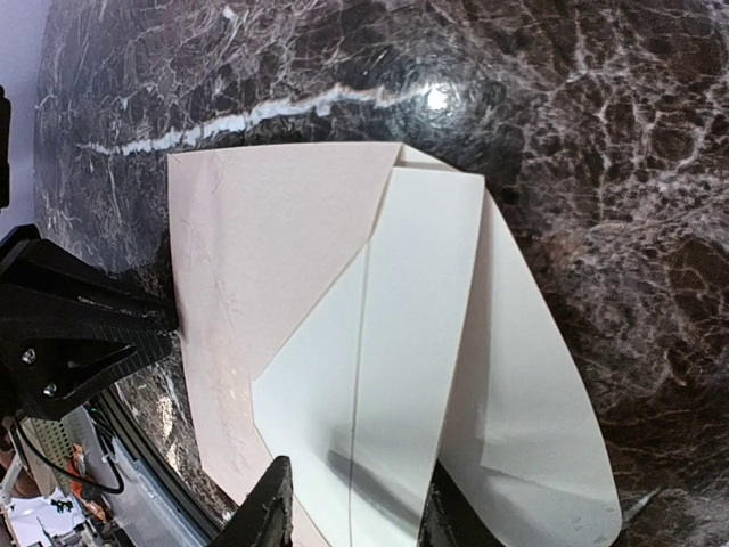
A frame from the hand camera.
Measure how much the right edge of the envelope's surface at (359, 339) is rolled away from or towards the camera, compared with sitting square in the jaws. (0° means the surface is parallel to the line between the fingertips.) towards by 38°
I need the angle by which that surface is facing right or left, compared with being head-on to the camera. left by 39°
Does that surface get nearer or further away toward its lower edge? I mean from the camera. further away
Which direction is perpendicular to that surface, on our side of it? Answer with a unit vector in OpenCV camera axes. (-0.59, 0.16, -0.79)
